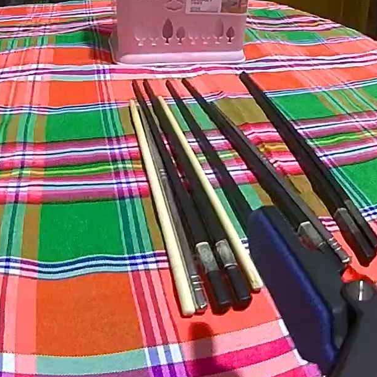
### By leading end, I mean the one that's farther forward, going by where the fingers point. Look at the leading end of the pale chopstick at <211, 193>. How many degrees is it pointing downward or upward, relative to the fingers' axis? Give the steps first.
Ends: upper <159, 96>; lower <259, 291>
Axis, lower to upper (right, down, forward): x=-0.29, y=-0.63, z=0.72
Fingers: x=-0.21, y=-0.47, z=0.86
Result: Up by 12 degrees.

